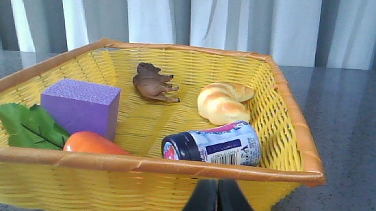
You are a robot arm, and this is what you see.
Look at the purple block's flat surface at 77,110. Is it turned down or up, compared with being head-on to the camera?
down
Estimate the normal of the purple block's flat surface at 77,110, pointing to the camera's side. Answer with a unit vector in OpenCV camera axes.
(0.03, 0.19, -0.98)
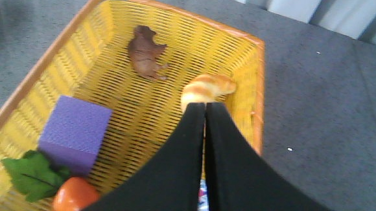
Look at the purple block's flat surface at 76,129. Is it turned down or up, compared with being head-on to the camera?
up
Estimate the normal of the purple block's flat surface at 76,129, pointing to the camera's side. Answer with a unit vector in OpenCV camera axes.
(0.38, -0.55, -0.75)
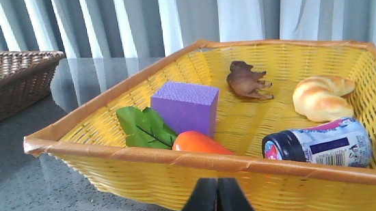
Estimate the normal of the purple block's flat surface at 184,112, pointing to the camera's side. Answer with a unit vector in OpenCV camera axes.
(-0.20, 0.22, -0.96)
